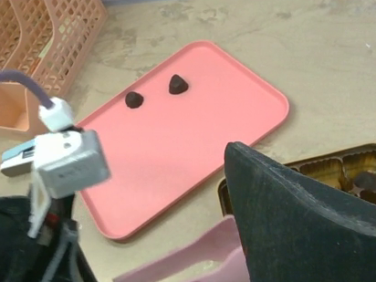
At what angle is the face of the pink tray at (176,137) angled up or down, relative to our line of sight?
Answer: Up by 33 degrees
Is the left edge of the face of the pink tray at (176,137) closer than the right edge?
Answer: No
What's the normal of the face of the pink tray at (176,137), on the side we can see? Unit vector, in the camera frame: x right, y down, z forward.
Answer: (-0.26, -0.52, -0.82)
